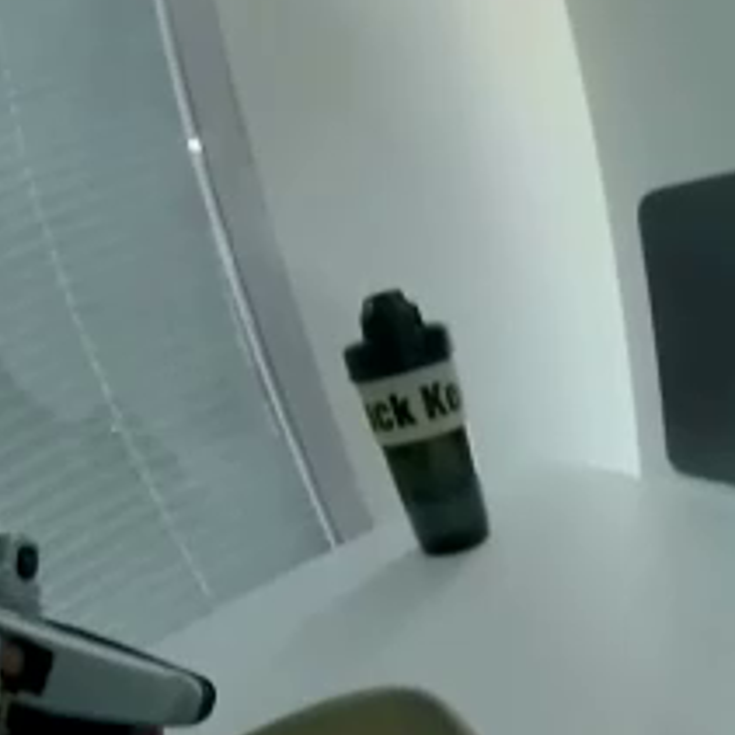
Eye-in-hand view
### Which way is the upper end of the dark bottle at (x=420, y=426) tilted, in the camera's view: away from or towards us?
towards us

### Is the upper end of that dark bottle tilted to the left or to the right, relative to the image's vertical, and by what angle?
15° to the left

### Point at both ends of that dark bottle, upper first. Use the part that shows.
(x=386, y=291) and (x=454, y=552)

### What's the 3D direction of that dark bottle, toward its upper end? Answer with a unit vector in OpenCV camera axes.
x=-0.27, y=-0.95, z=-0.12

